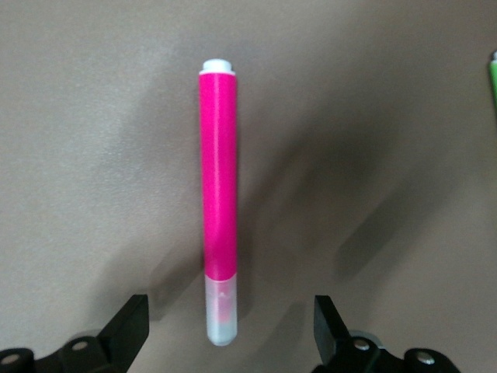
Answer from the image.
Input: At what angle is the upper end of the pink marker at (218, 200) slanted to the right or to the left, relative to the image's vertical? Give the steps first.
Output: Ends: upper (218, 59); lower (219, 345)
Result: 0 degrees
